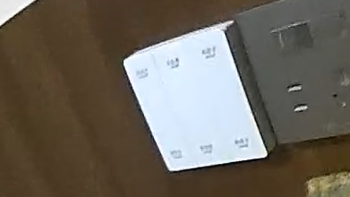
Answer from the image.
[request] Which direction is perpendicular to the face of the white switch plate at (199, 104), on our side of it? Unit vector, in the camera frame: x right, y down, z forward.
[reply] (-0.56, 0.43, -0.71)
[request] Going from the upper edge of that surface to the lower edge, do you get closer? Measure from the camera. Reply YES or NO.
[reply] NO
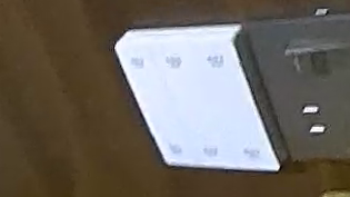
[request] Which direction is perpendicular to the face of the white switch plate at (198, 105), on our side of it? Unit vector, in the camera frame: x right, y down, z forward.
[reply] (-0.51, 0.57, -0.64)
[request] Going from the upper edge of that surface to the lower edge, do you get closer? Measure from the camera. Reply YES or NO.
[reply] NO
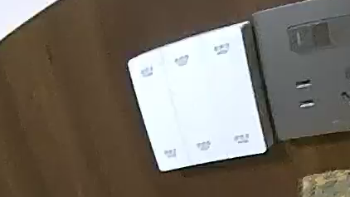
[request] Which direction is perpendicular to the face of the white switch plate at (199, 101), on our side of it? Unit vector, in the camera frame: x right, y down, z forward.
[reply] (-0.51, 0.31, -0.80)
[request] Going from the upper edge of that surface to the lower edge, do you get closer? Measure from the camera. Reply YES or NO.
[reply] NO
